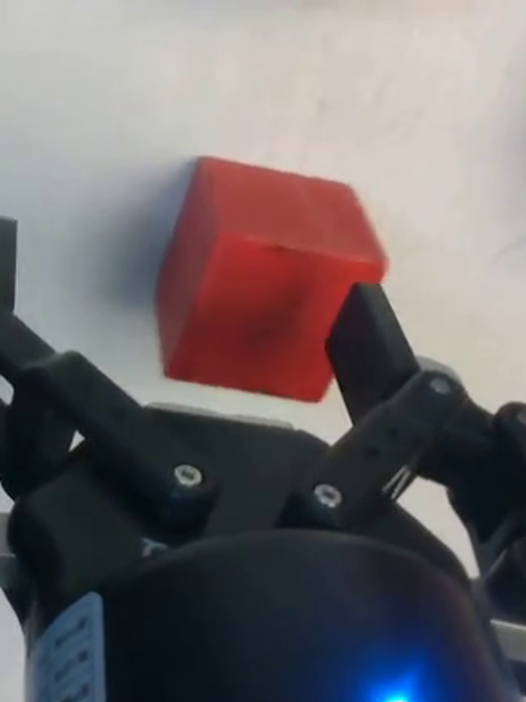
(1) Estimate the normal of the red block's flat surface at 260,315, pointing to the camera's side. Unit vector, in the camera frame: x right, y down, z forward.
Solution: x=0.12, y=0.57, z=-0.81
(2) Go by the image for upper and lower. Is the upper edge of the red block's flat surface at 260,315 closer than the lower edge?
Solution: Yes
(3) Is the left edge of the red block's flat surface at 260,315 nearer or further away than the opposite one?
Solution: Nearer
